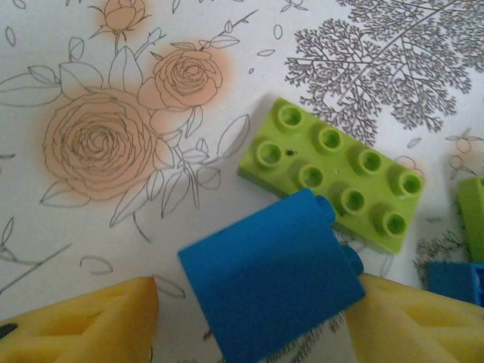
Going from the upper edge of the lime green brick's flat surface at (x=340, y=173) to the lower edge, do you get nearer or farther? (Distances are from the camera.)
Nearer.
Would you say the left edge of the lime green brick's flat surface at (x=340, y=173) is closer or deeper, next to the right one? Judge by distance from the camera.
Closer.
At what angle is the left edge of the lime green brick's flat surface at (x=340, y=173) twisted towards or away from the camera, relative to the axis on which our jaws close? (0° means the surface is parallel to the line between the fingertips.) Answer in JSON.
{"direction": "towards", "degrees": 7}
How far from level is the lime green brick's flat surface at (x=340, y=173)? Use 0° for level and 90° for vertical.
2°.
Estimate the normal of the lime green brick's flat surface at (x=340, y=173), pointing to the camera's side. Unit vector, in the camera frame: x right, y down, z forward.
(0.09, -0.20, -0.98)
